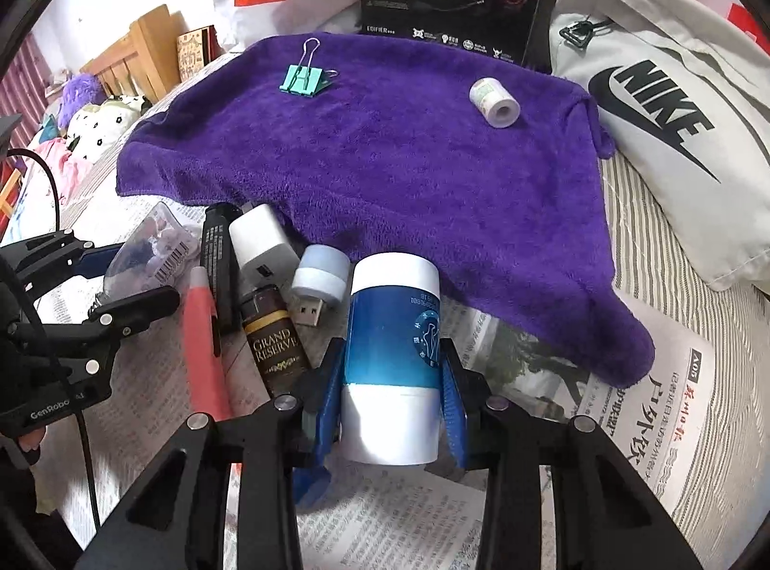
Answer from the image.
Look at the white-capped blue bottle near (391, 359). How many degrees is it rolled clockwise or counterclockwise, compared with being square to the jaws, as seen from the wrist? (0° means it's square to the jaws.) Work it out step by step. Ends: upper (396, 252); lower (386, 464)
Axis, lower to upper (right, down, forward): (0.06, -0.91, 0.41)
Fingers: (0.02, -0.30, 0.95)
Result: CW by 4 deg
